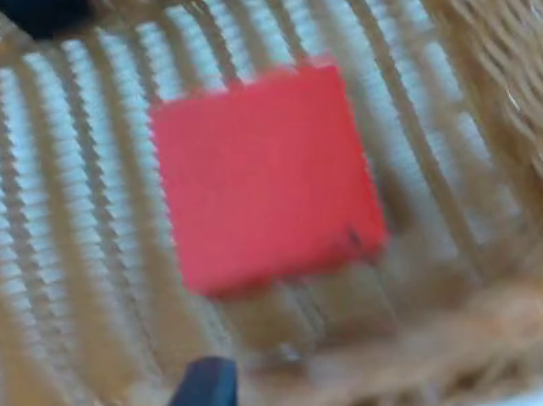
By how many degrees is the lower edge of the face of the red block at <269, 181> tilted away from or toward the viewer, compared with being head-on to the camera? Toward by 13°
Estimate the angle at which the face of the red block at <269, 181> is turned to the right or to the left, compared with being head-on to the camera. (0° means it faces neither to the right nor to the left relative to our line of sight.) Left by 2°
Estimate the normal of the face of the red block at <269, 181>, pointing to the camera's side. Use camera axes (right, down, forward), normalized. (-0.02, -0.21, -0.98)
